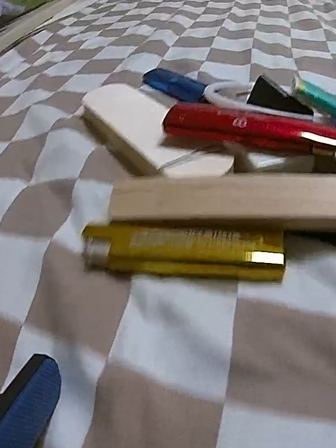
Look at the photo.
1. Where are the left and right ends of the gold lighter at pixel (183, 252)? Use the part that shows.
(82, 245) and (285, 259)
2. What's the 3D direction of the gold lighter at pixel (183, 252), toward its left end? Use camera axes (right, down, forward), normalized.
[-0.98, -0.06, 0.19]
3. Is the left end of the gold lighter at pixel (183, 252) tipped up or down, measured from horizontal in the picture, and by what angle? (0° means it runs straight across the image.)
4 degrees up
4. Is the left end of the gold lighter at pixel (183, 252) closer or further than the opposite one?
Further
